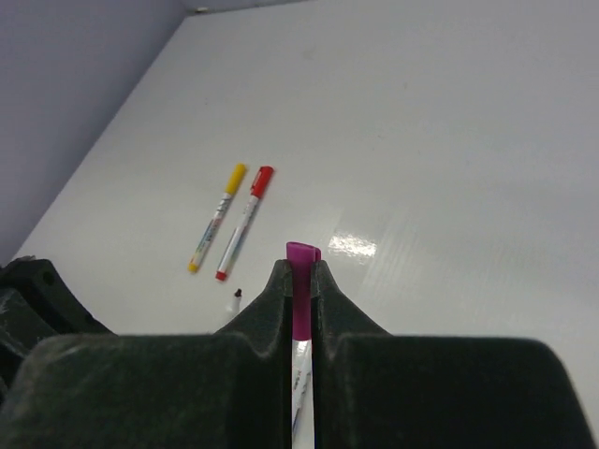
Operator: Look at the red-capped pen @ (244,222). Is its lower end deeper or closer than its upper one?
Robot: Closer
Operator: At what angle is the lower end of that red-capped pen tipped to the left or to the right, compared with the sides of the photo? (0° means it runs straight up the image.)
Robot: 23° left
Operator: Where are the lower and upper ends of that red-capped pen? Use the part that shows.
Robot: (219,280) and (268,165)
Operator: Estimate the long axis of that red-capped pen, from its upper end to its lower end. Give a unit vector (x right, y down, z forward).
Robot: [-0.33, 0.89, -0.32]
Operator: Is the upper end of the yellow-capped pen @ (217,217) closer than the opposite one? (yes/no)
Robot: No
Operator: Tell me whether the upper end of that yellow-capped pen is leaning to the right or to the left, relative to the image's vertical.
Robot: Right
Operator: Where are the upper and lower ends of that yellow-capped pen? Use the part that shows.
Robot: (243,164) and (191,272)
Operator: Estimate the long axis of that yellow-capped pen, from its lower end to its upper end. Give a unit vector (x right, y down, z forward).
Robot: [0.35, -0.88, 0.33]
